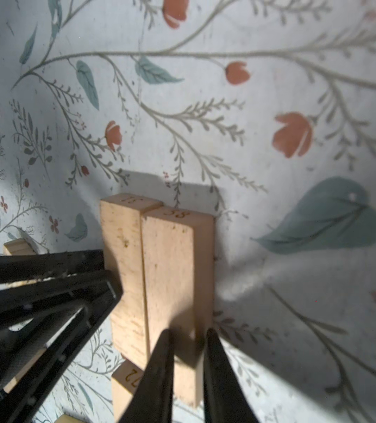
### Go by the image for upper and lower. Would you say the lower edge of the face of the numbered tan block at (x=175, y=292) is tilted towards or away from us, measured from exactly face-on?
Away from us.

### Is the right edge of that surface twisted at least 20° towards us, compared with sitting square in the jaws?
Yes.

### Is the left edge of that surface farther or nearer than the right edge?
Farther.

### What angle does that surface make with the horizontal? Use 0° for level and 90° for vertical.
0°.

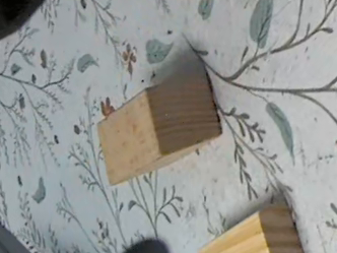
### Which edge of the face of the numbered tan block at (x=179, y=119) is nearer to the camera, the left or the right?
The left edge.

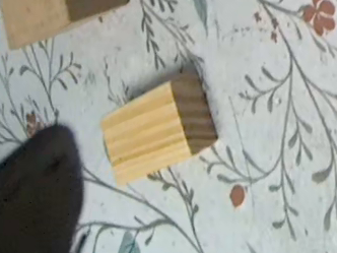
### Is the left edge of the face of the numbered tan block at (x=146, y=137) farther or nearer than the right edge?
Farther.

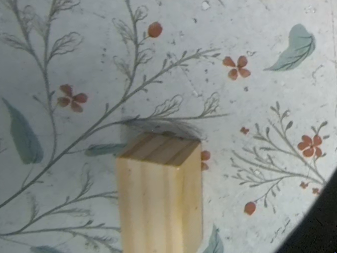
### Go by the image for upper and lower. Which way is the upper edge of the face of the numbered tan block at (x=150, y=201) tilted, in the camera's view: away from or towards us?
Towards us.

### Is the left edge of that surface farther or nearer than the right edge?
Farther.

